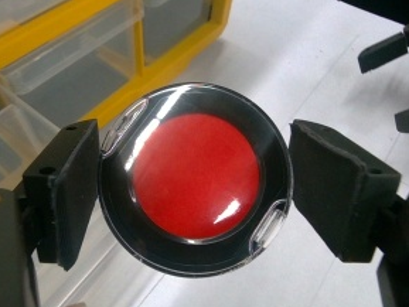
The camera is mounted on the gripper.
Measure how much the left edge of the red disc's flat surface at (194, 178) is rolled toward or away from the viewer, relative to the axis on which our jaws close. 1° toward the viewer
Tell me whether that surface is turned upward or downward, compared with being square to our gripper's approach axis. Upward
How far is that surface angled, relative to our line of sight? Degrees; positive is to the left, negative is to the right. -5
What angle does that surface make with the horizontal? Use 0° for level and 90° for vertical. 25°
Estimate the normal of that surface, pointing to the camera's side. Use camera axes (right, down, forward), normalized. x=0.12, y=-0.18, z=-0.98
